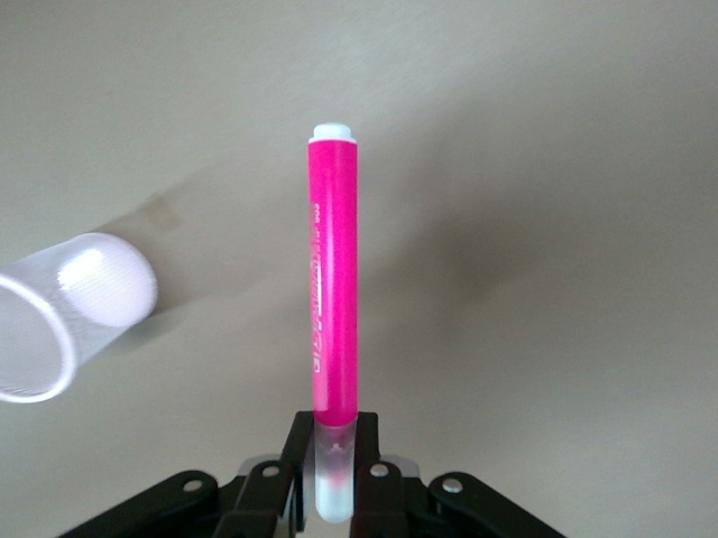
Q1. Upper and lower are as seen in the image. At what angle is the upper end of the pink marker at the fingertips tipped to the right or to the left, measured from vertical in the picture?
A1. 0 degrees

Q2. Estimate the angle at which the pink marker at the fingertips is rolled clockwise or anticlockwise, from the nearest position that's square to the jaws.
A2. Clockwise by 1 degree

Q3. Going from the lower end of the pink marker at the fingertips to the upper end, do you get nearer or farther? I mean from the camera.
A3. Nearer

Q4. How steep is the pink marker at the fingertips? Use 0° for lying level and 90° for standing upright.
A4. 16 degrees

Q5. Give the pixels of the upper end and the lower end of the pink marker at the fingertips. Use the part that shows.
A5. <332, 123> and <335, 521>

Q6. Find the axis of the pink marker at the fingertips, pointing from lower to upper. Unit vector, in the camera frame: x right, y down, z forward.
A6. x=0.00, y=-0.99, z=-0.10

